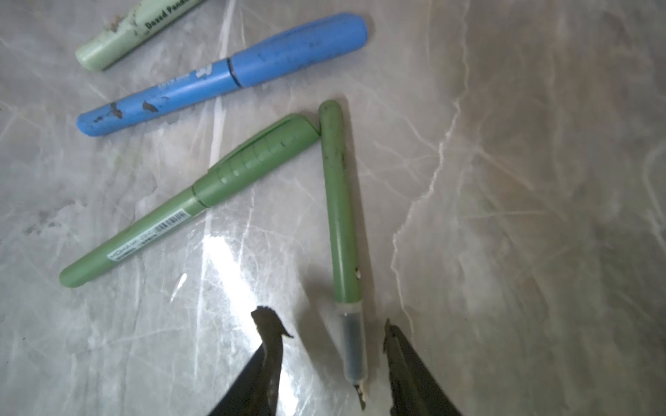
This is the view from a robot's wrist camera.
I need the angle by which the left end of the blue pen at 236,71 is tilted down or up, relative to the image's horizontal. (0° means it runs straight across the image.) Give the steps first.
Ends: left 80,130; right 366,22
Result: Down by 21 degrees.
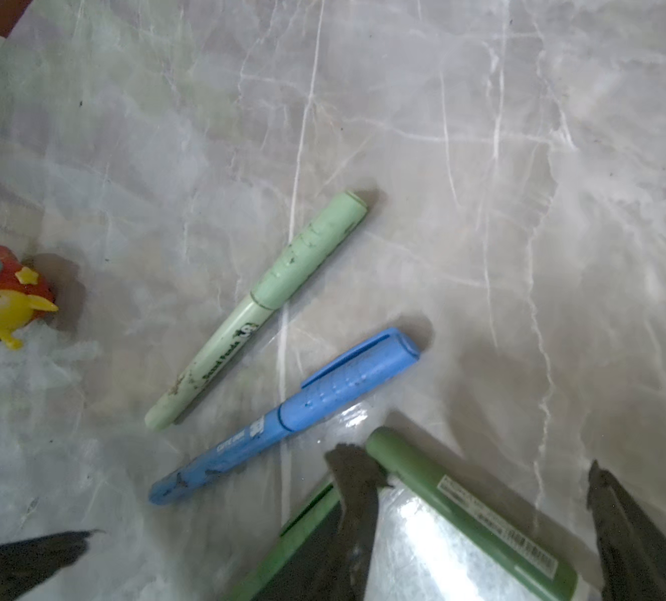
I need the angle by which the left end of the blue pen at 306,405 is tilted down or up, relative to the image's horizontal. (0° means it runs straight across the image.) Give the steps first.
Ends: left 152,504; right 412,338
Result: Down by 33 degrees.
